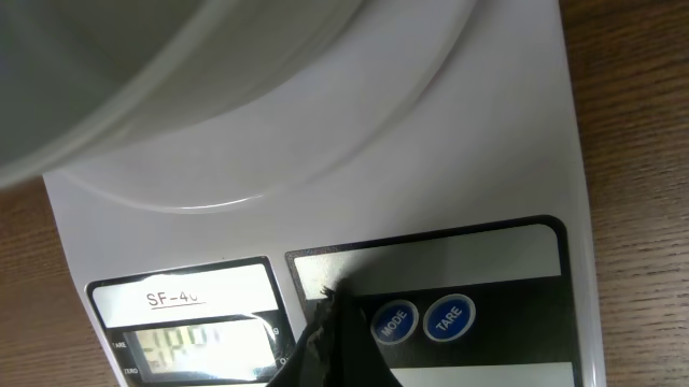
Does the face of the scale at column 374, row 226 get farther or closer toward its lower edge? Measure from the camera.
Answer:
Farther
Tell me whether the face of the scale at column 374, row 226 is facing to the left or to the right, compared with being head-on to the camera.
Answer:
Left
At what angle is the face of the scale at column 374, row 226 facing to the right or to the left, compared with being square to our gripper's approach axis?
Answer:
13 degrees left
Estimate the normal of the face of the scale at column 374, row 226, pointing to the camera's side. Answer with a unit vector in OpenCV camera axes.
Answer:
x=-0.22, y=0.23, z=-0.95
